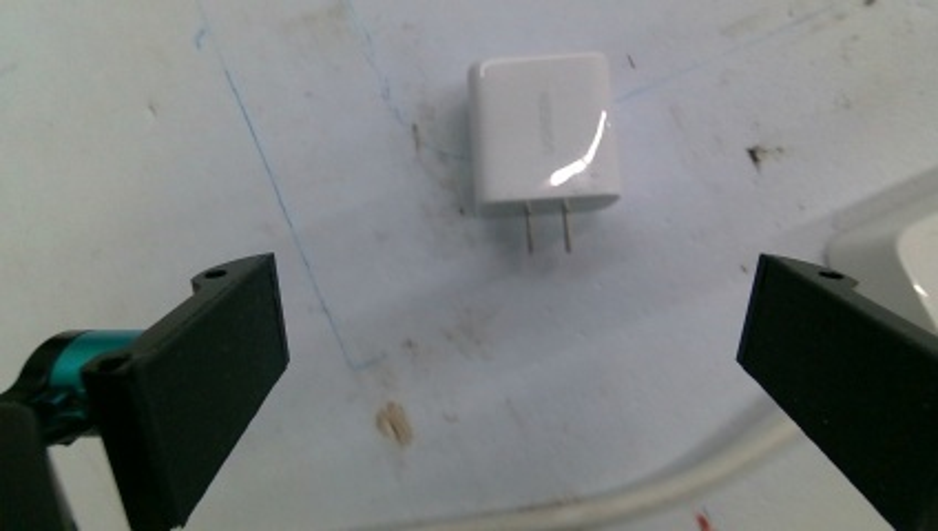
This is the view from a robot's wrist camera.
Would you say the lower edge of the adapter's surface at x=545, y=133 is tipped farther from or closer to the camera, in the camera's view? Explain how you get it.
Normal (right, down, forward): (-0.03, -0.09, -1.00)
Result: Closer to the camera

